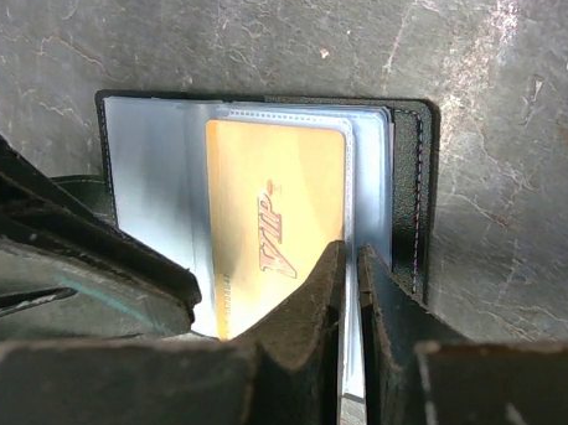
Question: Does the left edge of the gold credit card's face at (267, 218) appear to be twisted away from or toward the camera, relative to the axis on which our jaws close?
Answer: Away from the camera.

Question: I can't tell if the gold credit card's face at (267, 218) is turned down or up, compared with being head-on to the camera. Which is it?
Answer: Down.

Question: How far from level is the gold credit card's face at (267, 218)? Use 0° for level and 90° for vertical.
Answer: 3 degrees.

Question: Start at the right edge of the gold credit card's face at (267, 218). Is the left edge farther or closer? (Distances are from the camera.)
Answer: Farther.

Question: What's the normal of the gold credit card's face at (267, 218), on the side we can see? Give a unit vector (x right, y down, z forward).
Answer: (-0.61, 0.21, -0.76)

